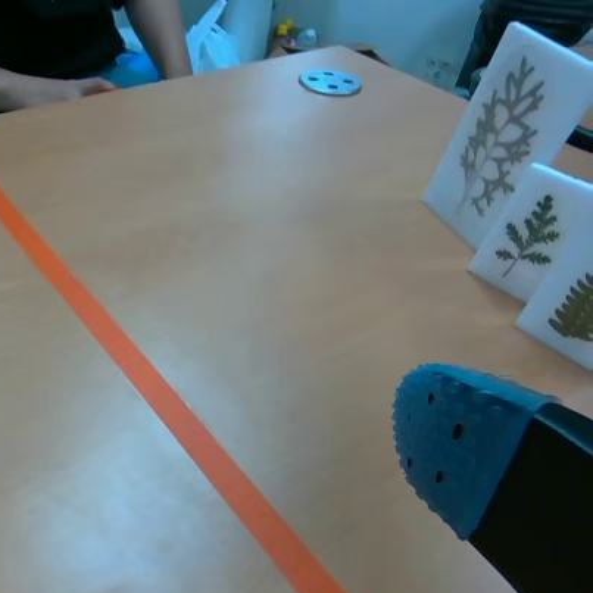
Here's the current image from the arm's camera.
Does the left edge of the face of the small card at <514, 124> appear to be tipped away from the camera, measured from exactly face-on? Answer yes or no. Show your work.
Normal (right, down, forward): (-0.82, 0.05, -0.57)
Result: yes
